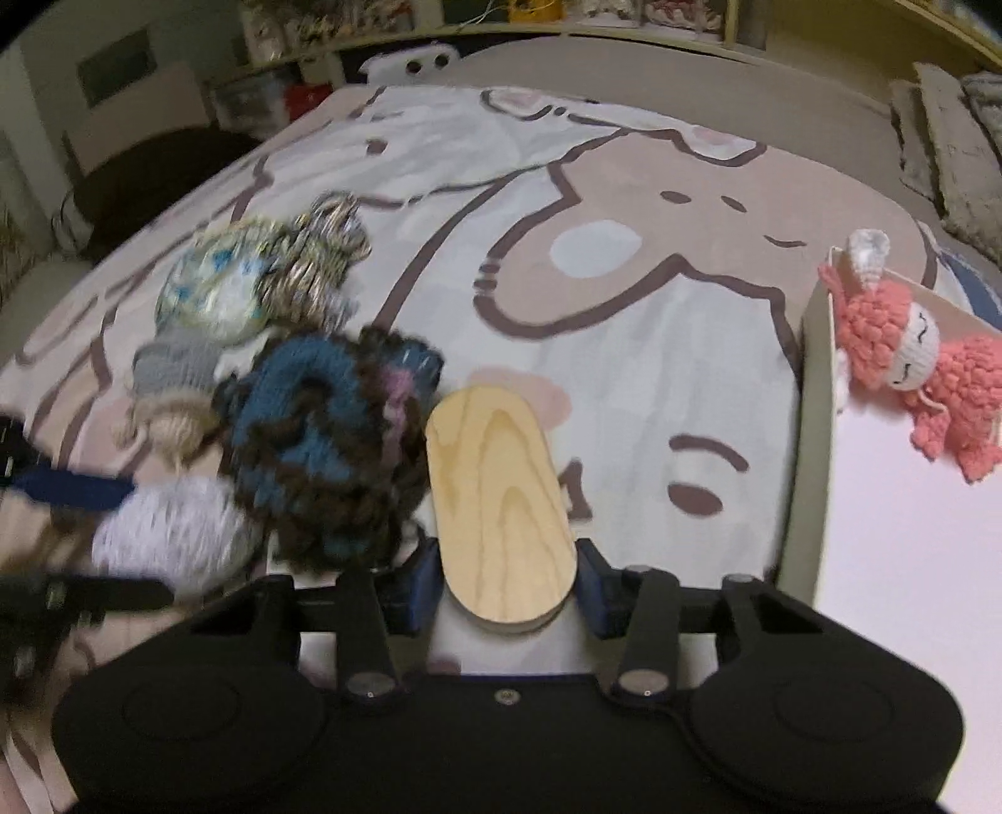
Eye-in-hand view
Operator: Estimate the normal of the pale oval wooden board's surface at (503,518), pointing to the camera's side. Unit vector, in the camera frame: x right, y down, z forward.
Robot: (-0.01, -0.58, -0.81)
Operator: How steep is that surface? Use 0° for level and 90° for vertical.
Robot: 4 degrees
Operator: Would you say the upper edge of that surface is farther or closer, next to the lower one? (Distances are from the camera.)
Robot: farther
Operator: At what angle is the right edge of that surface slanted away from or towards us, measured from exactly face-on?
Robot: 0 degrees
